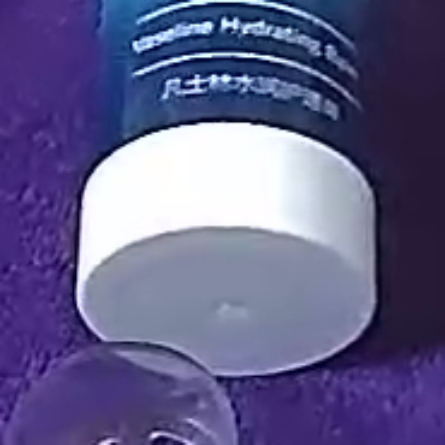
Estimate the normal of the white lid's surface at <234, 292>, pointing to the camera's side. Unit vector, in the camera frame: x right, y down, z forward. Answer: [-0.04, 0.79, -0.61]
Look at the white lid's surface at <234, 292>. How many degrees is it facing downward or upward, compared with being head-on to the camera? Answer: Down by 55 degrees
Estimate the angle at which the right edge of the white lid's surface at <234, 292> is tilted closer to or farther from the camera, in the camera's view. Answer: Closer by 3 degrees
